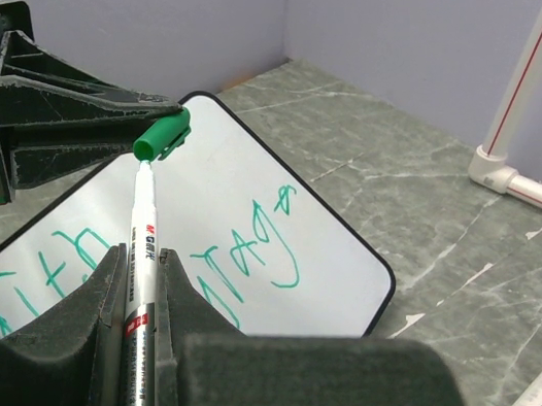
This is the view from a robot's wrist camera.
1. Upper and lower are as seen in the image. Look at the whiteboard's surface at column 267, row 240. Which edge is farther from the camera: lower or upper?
the upper edge
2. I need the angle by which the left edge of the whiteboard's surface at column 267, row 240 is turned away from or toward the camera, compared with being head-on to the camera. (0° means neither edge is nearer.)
30° toward the camera
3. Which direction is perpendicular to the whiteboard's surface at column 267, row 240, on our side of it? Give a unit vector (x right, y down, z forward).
x=0.48, y=-0.37, z=-0.79
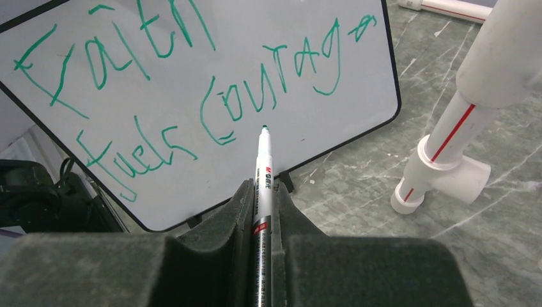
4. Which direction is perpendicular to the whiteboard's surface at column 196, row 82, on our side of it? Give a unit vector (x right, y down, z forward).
x=0.25, y=0.44, z=-0.86
